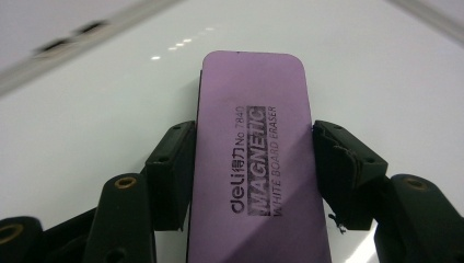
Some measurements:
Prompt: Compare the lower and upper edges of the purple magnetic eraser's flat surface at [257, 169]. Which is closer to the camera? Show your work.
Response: Normal (right, down, forward): (0.04, -0.42, -0.91)
Result: lower

